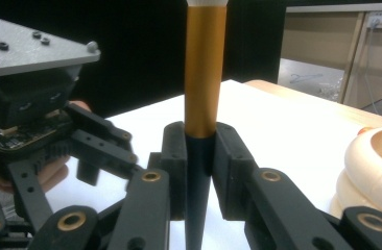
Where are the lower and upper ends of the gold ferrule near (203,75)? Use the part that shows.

(200,137) and (205,6)

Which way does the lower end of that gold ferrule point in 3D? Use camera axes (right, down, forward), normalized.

(-0.02, 0.91, 0.41)

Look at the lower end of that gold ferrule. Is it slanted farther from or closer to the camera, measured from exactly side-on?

farther

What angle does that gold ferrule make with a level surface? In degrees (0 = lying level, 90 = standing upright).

82°

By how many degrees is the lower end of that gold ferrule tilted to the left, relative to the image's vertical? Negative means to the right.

2

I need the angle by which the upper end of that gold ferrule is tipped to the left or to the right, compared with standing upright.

right by 5°

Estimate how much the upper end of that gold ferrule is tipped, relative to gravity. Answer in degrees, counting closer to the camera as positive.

-6

